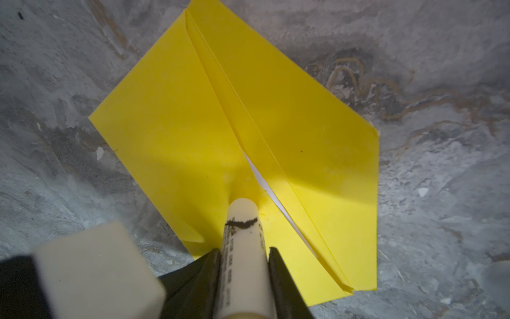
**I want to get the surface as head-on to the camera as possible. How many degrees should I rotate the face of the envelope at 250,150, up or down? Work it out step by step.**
Normal (right, down, forward): [-0.12, 0.31, -0.94]
Result: turn it up by 16°

